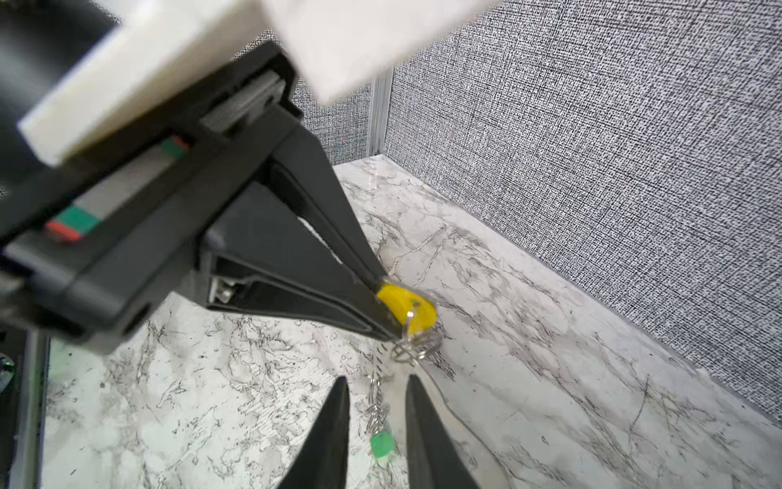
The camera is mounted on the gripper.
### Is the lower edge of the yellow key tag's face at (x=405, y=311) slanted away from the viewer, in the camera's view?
yes

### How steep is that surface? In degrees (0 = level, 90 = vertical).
87 degrees

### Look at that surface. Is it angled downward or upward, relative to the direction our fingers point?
downward

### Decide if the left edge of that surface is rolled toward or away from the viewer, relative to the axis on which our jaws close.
away from the viewer

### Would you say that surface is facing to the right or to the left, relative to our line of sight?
to the left

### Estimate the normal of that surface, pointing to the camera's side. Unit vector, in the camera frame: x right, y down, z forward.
(-0.32, 0.64, -0.70)

